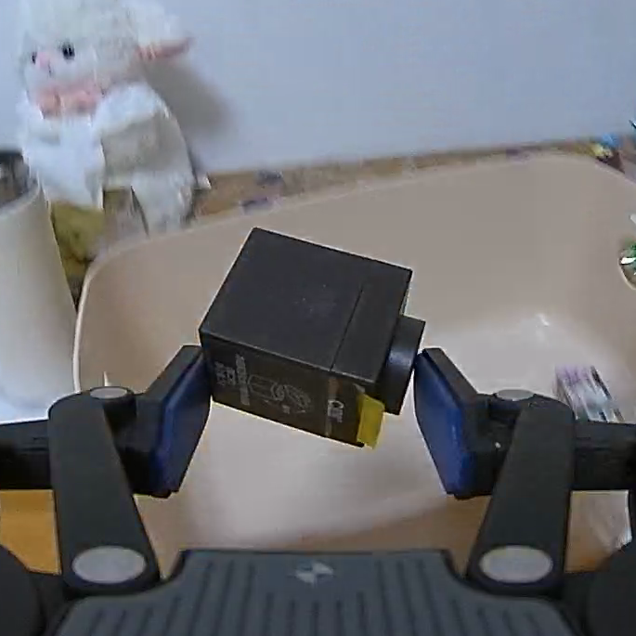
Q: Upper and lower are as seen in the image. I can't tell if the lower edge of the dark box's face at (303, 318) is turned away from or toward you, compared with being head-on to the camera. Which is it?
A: Toward me
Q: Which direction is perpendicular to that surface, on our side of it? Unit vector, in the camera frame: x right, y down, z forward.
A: (0.00, -0.54, -0.84)
